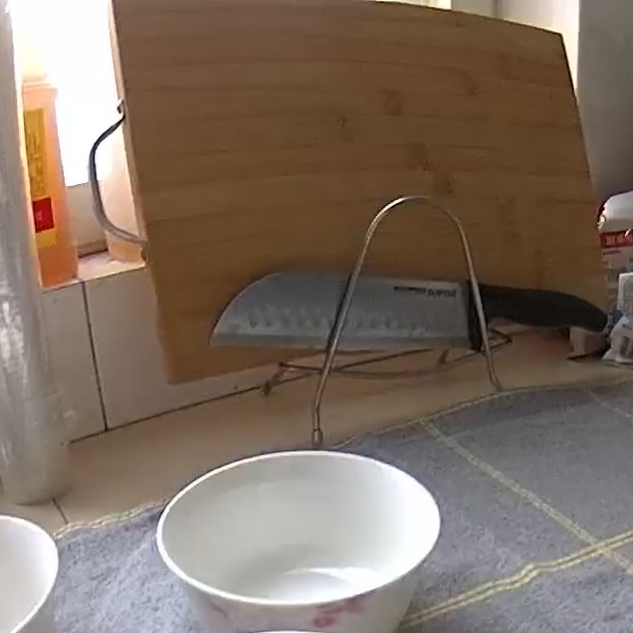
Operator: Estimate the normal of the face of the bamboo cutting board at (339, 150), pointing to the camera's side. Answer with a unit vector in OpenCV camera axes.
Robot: [0.45, -0.09, -0.89]
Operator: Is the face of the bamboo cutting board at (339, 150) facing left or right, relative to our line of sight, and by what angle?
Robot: Right by 30°
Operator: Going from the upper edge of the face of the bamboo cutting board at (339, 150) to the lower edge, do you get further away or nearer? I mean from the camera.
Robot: Nearer
